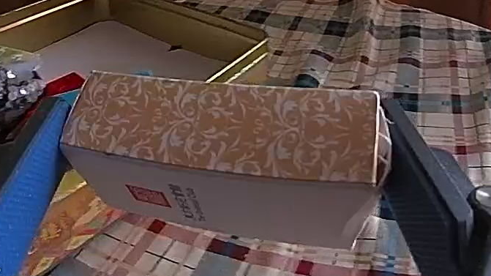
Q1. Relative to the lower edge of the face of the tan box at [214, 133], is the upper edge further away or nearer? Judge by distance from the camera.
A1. further away

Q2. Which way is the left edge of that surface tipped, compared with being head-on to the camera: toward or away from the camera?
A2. away

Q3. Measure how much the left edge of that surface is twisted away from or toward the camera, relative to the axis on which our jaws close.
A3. away by 11°

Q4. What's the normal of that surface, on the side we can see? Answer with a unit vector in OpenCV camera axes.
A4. x=-0.13, y=-0.44, z=-0.89

